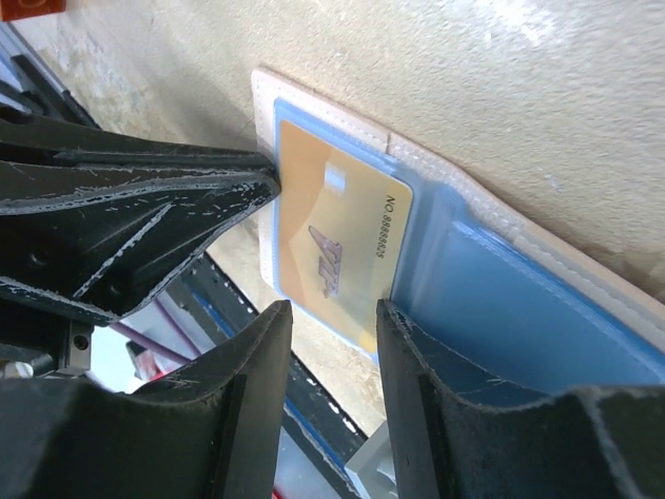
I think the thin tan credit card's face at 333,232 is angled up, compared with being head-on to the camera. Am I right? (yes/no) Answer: no
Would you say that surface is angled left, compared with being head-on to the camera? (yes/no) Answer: yes
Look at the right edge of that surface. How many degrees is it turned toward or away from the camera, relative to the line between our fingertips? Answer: 42° toward
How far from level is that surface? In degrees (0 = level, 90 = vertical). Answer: 2°
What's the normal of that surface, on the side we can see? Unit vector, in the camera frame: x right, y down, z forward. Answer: (-0.67, 0.49, -0.55)
